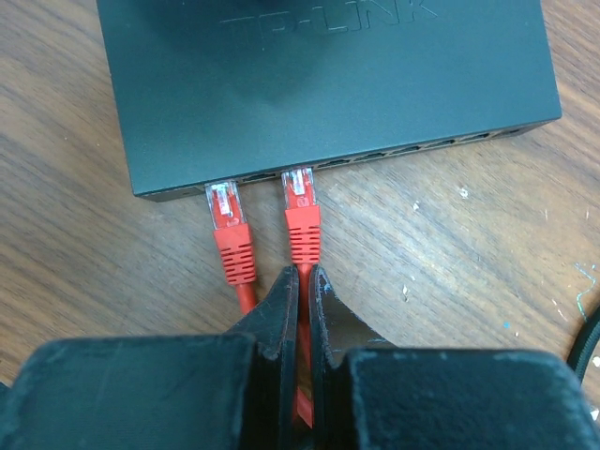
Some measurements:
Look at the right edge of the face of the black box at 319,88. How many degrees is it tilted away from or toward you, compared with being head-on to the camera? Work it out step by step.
Normal (right, down, forward): x=0.02, y=0.01, z=-1.00
Result: away by 4°
